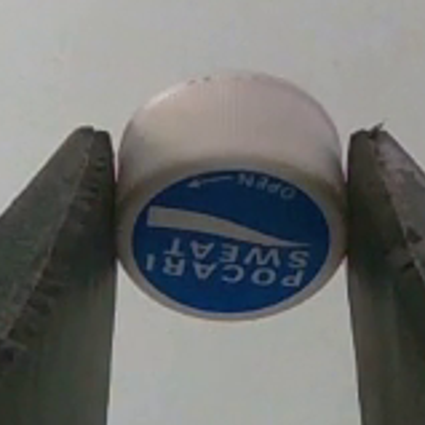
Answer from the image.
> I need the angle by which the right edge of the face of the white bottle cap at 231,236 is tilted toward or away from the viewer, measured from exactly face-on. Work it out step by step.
Normal (right, down, forward): (0.00, 0.63, -0.78)
Result: away from the viewer by 1°
